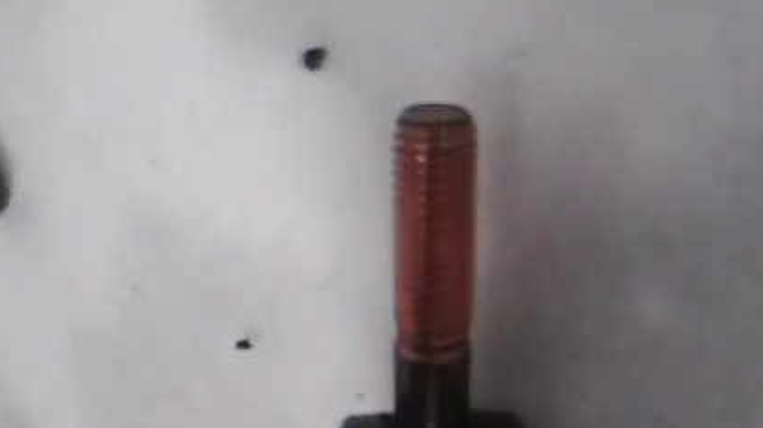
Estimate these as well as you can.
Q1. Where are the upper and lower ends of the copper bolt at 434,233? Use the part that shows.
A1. 434,105 and 433,361

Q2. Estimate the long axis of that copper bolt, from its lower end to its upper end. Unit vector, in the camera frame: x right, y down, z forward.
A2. [-0.02, -0.95, -0.30]

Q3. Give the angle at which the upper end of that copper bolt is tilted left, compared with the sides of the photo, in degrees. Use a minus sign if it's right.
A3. 0

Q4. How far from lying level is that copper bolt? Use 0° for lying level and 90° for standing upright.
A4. 3°.

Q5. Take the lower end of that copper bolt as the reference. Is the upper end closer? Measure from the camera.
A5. Yep.

